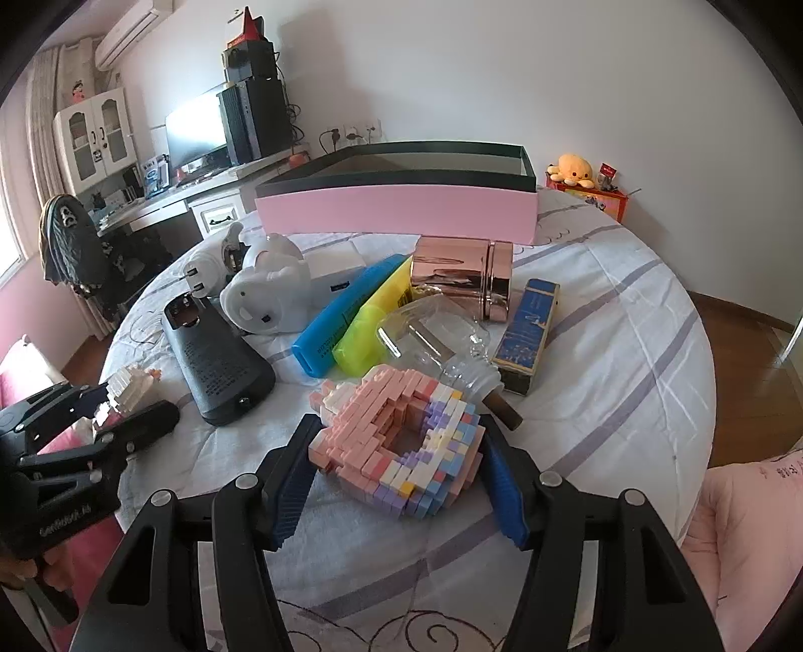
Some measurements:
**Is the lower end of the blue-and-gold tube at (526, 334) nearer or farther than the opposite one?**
nearer

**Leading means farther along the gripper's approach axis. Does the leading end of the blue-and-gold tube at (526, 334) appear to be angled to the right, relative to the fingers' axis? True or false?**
true

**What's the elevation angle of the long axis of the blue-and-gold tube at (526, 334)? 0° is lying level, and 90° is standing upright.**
3 degrees

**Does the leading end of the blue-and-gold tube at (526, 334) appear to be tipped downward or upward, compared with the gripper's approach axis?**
upward

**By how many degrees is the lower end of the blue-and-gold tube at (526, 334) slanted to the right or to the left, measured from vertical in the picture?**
20 degrees to the left

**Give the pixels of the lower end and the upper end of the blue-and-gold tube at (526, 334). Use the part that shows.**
(504, 389) and (544, 279)

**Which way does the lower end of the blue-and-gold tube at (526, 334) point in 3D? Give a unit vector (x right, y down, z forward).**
x=-0.50, y=0.62, z=-0.60

